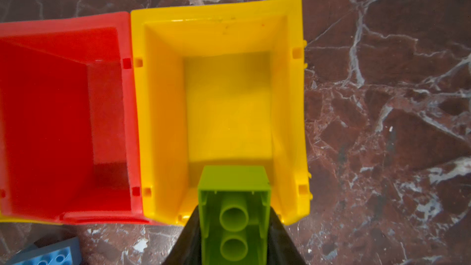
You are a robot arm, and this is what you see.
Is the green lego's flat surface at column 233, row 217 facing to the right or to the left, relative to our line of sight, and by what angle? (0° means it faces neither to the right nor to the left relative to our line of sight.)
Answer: right by 1 deg
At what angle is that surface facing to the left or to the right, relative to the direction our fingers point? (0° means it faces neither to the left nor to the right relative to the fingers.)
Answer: left by 1 deg
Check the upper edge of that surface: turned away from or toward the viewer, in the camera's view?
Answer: toward
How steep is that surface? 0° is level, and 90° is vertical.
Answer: 8 deg
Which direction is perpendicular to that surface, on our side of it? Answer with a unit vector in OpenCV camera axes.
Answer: [0.02, 0.26, -0.97]
